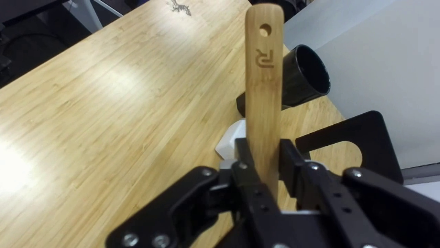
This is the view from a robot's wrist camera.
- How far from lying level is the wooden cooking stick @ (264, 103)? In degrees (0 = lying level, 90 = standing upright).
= 25°
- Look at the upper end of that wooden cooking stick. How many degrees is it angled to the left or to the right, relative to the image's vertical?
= 0°
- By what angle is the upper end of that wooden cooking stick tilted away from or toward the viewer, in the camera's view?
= 6° toward the viewer
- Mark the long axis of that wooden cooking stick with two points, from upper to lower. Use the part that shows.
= (263, 3) and (264, 198)
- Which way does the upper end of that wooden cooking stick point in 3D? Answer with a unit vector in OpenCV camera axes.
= (-0.04, -0.99, -0.16)
